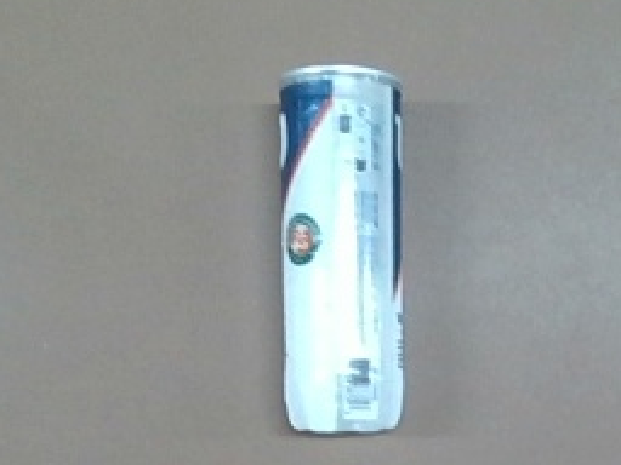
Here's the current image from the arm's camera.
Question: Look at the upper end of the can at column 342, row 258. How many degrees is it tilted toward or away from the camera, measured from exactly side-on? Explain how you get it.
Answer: Ends: upper column 337, row 66; lower column 346, row 432
Axis, lower to upper (right, down, forward): x=-0.01, y=-0.99, z=0.13
Result: Away by 6 degrees

